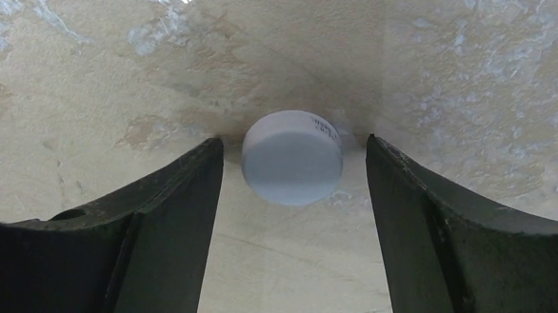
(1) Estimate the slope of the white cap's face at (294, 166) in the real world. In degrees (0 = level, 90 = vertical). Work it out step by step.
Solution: Normal (right, down, forward): [-0.04, 0.60, -0.80]
Up: [-0.02, 0.63, -0.78]
Result: 3 deg
